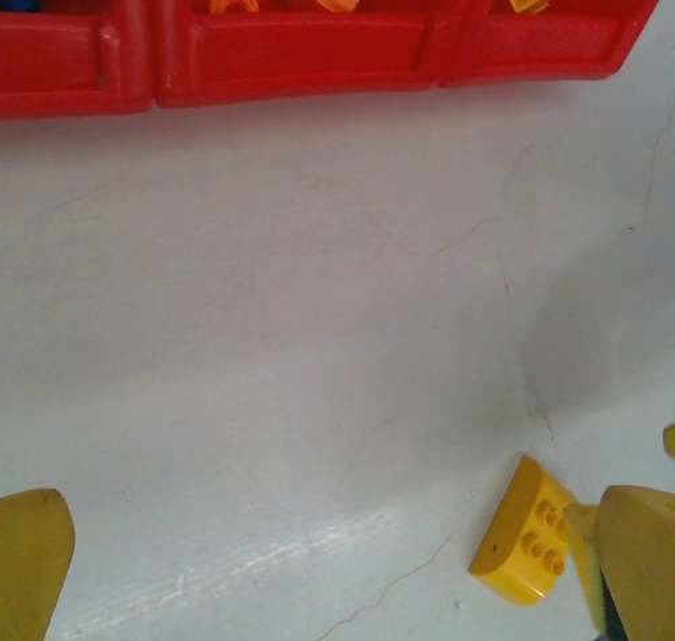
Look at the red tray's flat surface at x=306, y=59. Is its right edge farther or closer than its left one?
Farther
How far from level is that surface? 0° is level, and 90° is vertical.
40°
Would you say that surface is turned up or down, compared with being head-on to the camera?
Down
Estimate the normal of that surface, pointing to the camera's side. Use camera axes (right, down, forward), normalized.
[0.54, 0.55, -0.64]
